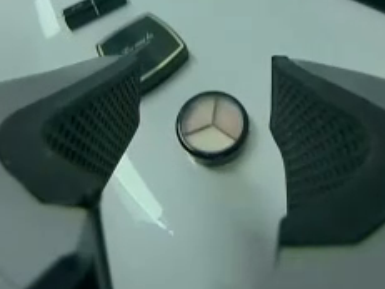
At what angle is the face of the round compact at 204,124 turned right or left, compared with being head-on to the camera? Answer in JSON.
{"direction": "left", "degrees": 7}
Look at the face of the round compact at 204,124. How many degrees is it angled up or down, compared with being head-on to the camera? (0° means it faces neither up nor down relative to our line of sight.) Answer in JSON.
{"direction": "up", "degrees": 19}
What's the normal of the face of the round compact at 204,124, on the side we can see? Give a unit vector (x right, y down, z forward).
[-0.15, -0.26, -0.95]
